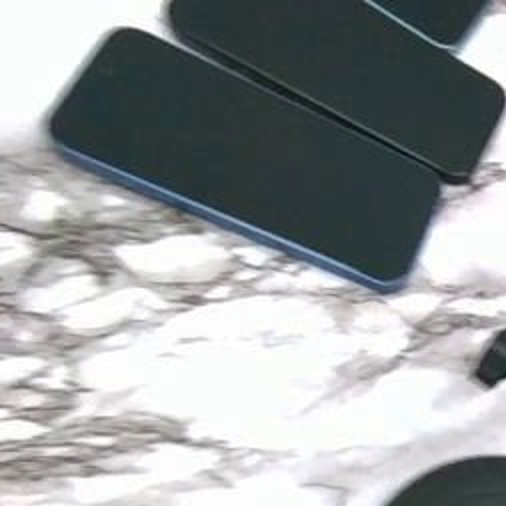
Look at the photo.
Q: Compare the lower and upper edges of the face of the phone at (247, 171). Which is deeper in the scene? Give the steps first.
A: Normal (right, down, forward): (0.03, -0.54, -0.84)
Result: The upper edge
